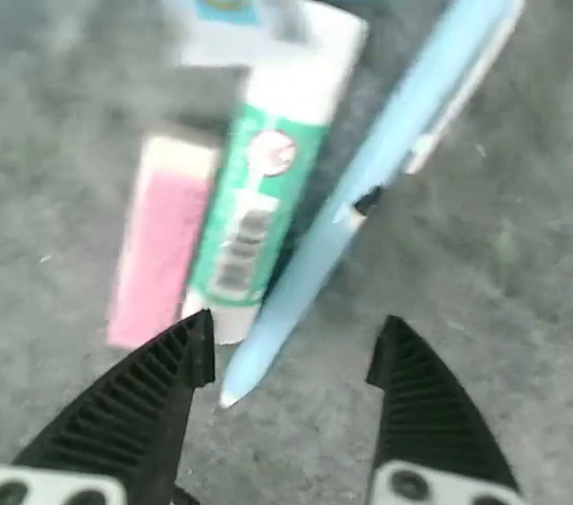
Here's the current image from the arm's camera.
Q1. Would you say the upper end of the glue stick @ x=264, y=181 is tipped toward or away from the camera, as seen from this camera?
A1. Toward

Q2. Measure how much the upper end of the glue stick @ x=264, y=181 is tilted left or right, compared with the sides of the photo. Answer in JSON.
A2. {"direction": "right", "degrees": 21}

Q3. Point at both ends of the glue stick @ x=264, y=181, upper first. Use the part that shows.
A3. x=331, y=6 and x=205, y=338

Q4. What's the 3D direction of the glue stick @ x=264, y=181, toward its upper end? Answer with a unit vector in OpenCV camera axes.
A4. [0.37, -0.87, -0.34]

